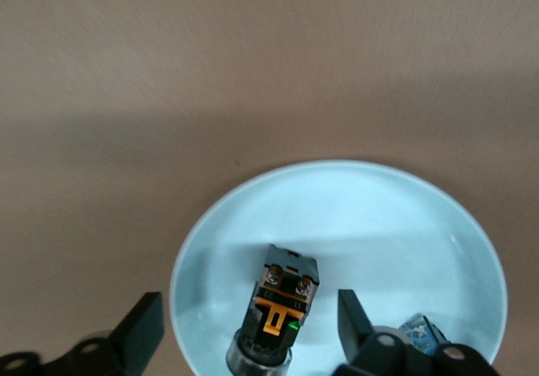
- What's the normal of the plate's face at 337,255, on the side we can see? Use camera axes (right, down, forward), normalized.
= (-0.09, 0.31, -0.95)
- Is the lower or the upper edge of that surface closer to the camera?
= The upper edge
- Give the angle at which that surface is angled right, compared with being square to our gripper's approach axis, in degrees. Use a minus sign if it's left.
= -5
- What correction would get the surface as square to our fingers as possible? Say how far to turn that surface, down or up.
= Turn it up by 11°
